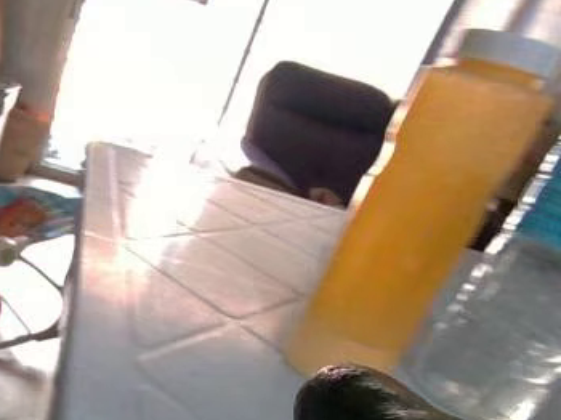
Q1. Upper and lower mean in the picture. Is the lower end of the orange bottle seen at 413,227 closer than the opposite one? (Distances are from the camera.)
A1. no

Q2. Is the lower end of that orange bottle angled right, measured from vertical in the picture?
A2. no

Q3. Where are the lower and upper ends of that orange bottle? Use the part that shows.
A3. 332,385 and 512,34

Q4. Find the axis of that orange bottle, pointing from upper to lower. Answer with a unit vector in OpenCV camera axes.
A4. x=-0.34, y=0.92, z=0.18

